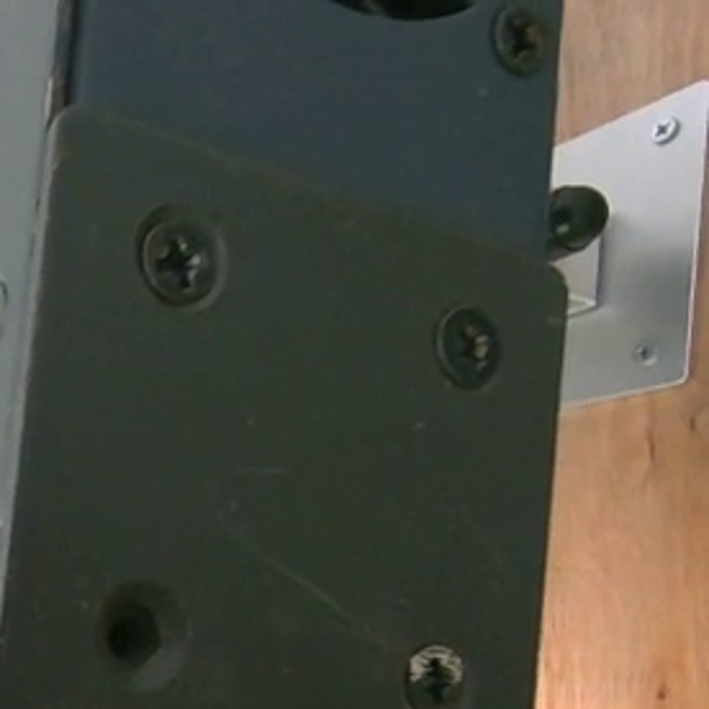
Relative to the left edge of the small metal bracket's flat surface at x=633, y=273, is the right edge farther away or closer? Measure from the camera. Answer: Closer
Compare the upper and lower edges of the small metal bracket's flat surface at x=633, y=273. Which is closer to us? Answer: Lower
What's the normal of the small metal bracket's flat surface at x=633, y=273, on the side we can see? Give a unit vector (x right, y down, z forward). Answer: (-0.70, -0.24, -0.68)
